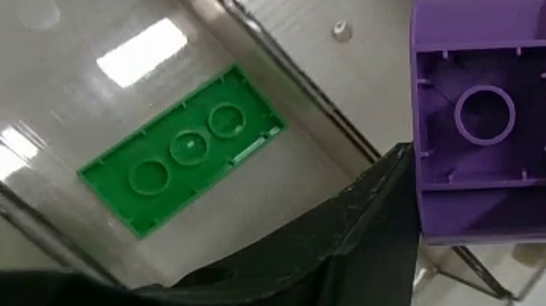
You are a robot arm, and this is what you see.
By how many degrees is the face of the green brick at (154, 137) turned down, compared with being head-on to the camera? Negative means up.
2
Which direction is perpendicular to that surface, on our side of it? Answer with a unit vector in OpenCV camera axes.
x=0.23, y=0.05, z=-0.97
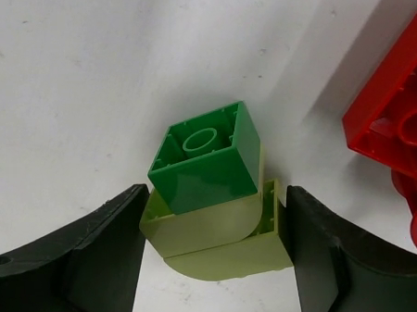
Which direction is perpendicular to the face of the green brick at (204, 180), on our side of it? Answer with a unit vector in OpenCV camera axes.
x=-0.17, y=0.51, z=-0.84
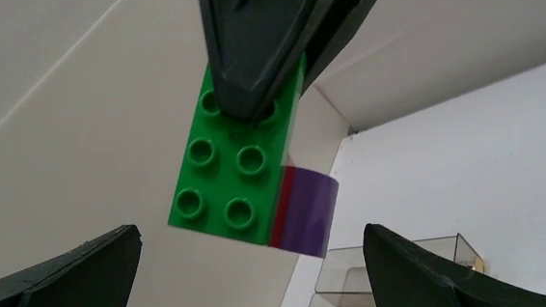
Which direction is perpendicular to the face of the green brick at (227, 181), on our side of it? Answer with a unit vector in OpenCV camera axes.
x=-0.06, y=-0.21, z=-0.98
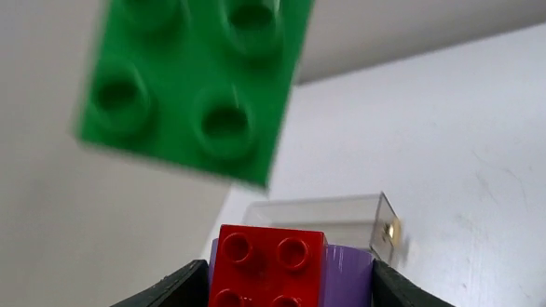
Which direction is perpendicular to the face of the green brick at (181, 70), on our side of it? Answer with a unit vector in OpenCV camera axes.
x=0.02, y=-0.13, z=-0.99
